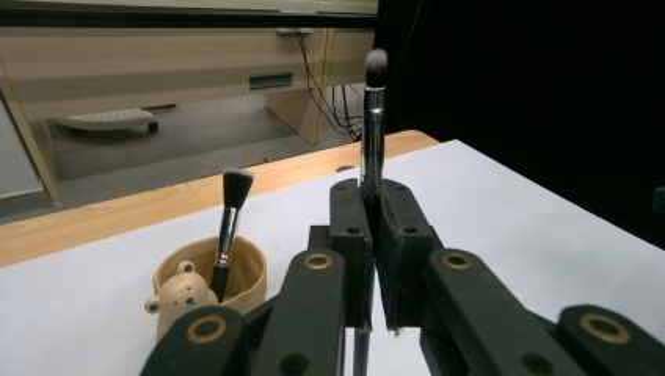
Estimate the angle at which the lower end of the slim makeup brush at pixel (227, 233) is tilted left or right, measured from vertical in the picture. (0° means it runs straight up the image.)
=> 11 deg left
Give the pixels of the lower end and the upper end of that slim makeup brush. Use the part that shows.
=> (214, 301) and (240, 169)
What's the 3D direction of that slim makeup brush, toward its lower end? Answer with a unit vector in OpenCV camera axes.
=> (-0.16, 0.98, -0.12)
